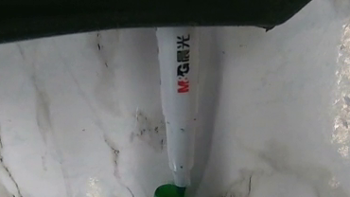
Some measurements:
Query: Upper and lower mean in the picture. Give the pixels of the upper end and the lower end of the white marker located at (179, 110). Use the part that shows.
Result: (177, 27) and (181, 187)
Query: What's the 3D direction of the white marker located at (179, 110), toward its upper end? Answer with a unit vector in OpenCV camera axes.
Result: (-0.03, -0.81, -0.59)
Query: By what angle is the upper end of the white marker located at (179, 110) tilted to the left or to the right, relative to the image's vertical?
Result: To the left by 2 degrees
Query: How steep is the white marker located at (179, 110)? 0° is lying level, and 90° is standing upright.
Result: 20 degrees
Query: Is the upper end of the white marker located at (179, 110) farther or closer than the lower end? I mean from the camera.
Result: Closer
